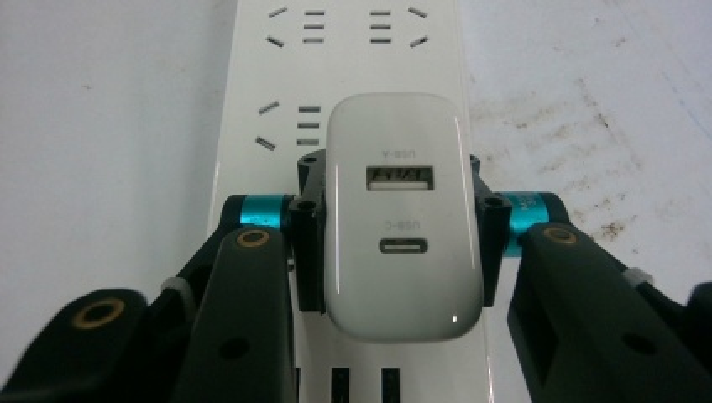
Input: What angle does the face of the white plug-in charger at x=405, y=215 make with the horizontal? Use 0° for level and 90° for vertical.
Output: 2°
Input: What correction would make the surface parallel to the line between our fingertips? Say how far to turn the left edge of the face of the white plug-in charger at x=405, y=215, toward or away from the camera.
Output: turn it 3° toward the camera
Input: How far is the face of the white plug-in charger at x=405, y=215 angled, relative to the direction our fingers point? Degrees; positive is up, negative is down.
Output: 35
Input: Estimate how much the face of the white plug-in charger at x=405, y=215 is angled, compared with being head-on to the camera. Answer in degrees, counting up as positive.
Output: 15
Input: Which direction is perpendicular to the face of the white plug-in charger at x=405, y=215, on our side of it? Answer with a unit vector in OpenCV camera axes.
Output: x=-0.04, y=-0.30, z=-0.95
